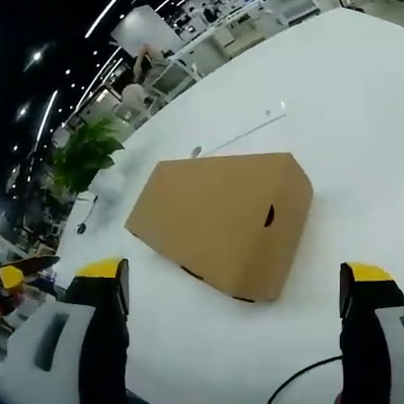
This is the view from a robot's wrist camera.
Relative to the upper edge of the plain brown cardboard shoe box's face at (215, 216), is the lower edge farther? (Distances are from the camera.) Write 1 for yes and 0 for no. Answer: 0
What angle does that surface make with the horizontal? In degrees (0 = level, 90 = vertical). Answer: 1 degree
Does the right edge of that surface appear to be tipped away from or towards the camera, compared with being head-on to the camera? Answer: Towards the camera
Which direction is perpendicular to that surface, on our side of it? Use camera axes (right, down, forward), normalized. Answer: [-0.66, -0.47, -0.58]
